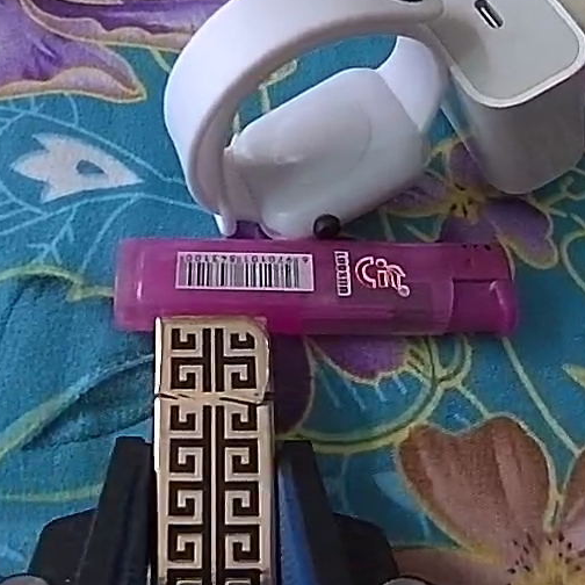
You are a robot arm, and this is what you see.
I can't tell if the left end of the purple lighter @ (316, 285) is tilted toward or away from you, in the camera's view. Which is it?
Toward
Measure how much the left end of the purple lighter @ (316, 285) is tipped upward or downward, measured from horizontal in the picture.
Up by 3 degrees
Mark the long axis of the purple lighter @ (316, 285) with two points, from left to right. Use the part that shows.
(114, 275) and (517, 295)
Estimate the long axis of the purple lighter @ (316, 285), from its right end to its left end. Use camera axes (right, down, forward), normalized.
[-0.99, -0.05, -0.11]
